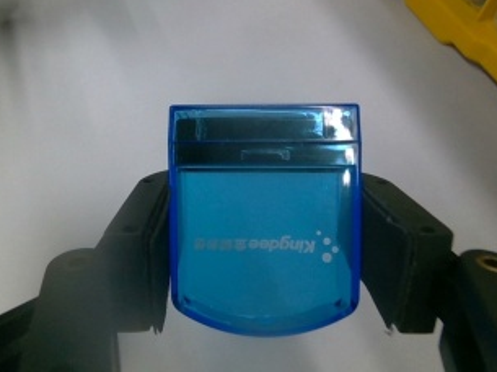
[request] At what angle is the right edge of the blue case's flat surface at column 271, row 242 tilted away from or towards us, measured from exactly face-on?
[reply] away from us by 6 deg
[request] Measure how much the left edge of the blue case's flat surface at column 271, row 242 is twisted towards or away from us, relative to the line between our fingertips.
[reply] away from us by 2 deg
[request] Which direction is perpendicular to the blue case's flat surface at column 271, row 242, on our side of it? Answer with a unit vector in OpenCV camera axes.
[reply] [0.03, -0.07, -1.00]
